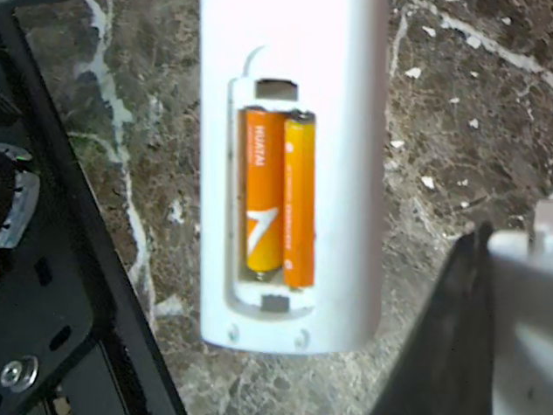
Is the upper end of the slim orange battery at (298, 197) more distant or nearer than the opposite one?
nearer

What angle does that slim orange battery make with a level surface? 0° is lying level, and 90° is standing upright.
31 degrees

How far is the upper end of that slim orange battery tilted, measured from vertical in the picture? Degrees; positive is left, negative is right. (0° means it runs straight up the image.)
0

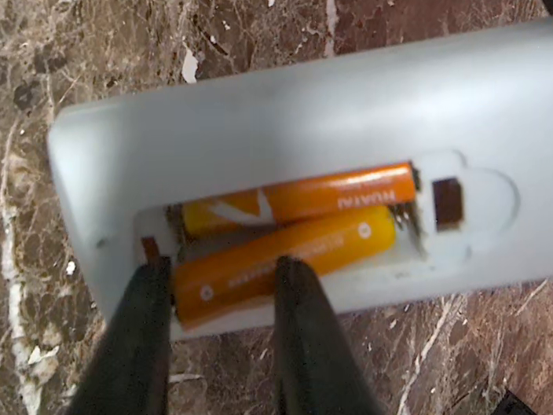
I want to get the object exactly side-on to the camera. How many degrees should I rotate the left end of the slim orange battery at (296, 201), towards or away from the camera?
turn it towards the camera by 1 degree

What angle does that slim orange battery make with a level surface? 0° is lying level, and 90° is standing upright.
27 degrees

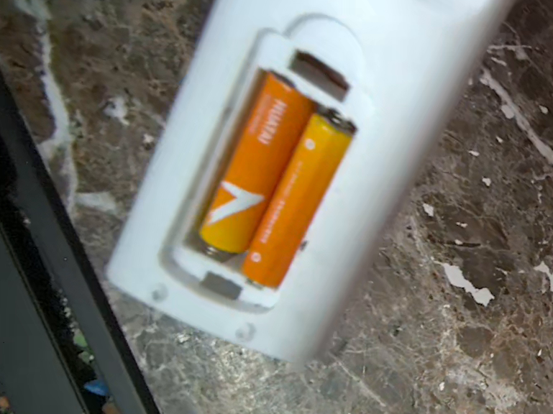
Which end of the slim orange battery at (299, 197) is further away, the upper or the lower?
the lower end

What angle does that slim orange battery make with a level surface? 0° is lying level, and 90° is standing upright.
28 degrees

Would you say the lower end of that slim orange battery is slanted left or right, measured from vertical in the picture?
left

